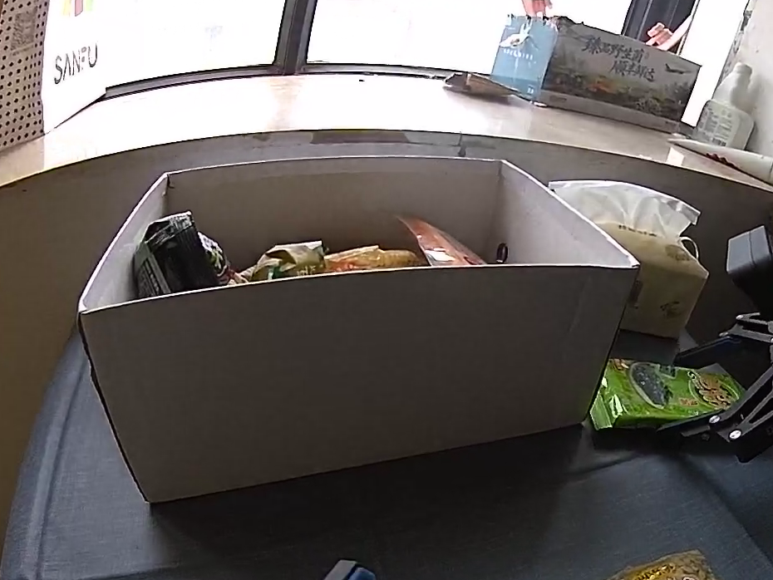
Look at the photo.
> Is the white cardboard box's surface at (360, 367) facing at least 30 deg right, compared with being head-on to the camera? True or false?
False
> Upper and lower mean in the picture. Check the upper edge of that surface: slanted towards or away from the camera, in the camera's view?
Towards
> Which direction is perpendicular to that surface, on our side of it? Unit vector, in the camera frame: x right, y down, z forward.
(0.21, 0.47, -0.86)
